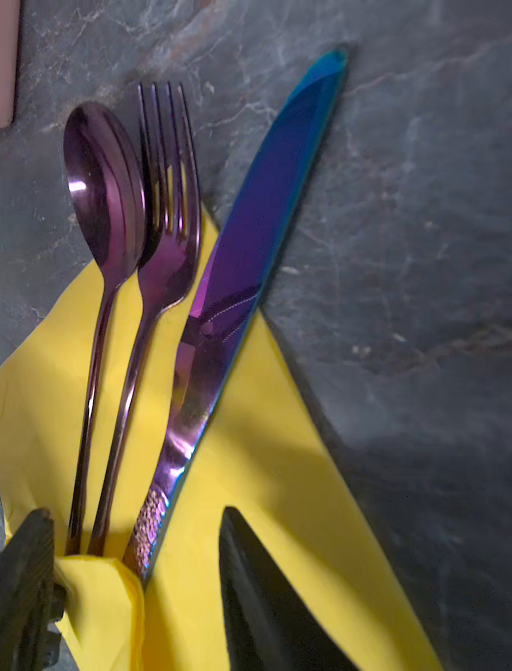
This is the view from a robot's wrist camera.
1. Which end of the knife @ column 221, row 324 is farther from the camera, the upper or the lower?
Lower
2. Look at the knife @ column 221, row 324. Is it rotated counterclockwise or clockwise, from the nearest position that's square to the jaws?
CW
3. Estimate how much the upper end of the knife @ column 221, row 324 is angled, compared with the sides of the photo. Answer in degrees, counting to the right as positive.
20
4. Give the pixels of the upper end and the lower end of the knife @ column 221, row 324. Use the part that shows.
column 322, row 44 and column 129, row 575
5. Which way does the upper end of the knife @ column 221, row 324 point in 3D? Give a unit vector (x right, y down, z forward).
(0.37, -0.89, -0.26)
